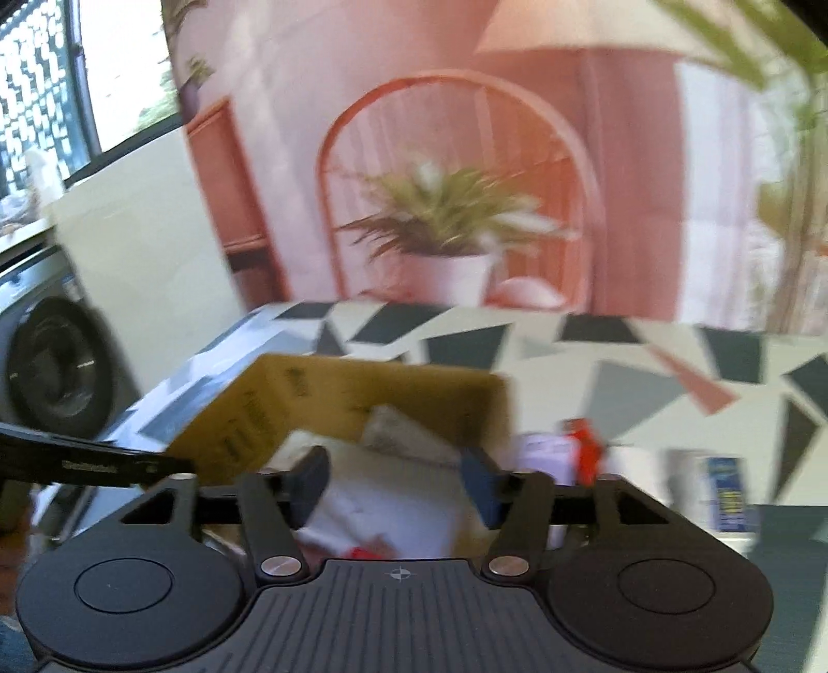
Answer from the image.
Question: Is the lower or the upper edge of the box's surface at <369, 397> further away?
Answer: Lower

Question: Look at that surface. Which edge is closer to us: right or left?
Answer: Right

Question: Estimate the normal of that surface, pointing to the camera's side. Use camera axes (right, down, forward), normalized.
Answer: (-0.42, 0.39, -0.82)

